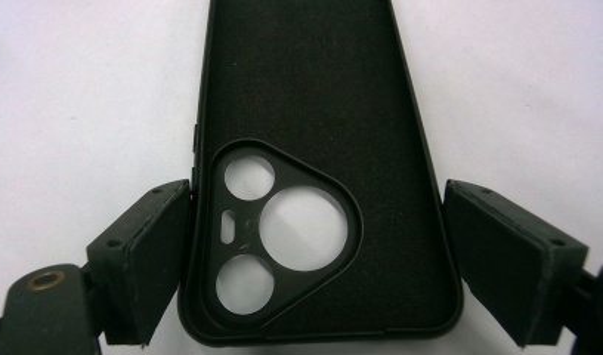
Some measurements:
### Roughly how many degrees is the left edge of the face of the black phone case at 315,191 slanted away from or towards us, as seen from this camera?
3 degrees towards

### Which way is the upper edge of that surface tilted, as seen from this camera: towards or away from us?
Away

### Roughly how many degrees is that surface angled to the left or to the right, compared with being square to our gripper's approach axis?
2 degrees left

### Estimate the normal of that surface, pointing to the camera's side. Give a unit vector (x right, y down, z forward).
[0.01, -0.38, -0.93]

